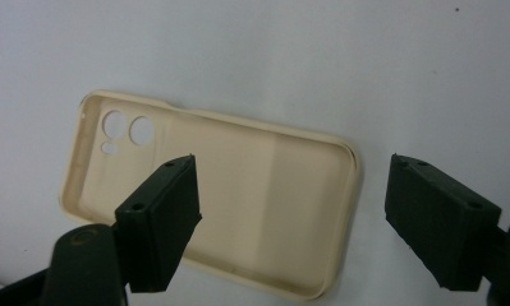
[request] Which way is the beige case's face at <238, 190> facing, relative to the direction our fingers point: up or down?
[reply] Up.
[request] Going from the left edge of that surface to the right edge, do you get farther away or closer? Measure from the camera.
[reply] Closer.
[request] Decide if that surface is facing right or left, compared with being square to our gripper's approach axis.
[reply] Left.
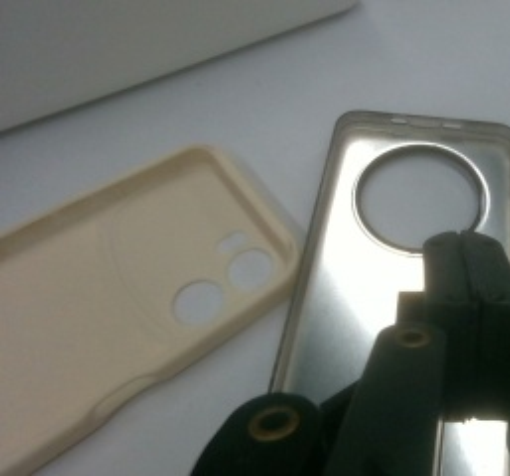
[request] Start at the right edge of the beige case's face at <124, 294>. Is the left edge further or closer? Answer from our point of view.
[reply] Further.
